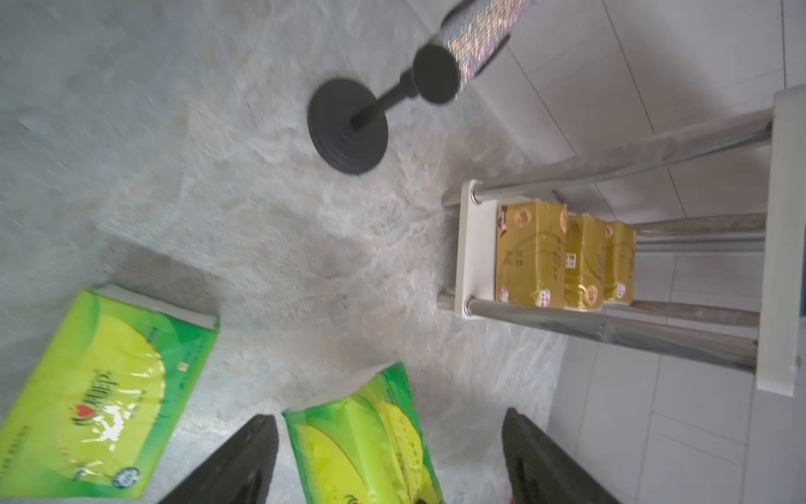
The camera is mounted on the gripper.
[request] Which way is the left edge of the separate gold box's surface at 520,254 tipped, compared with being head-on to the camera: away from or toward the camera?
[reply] away from the camera
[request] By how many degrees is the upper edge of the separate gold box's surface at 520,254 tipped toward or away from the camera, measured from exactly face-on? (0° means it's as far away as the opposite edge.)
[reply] 3° away from the camera
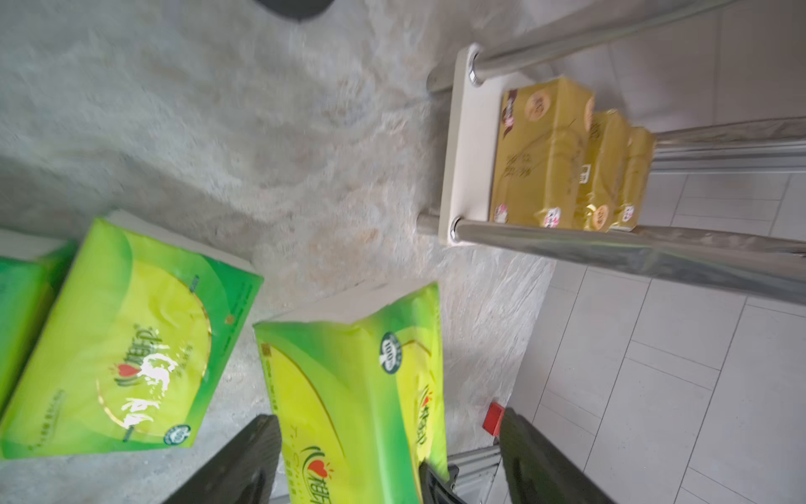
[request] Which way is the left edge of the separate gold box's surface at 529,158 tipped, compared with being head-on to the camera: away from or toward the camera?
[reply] away from the camera
